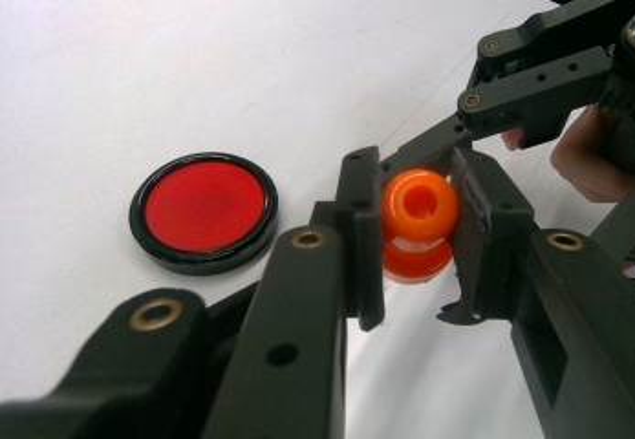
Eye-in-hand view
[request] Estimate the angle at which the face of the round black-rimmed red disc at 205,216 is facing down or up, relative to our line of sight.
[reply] up by 35°
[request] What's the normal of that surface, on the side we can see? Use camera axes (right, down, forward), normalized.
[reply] x=0.02, y=-0.56, z=-0.83
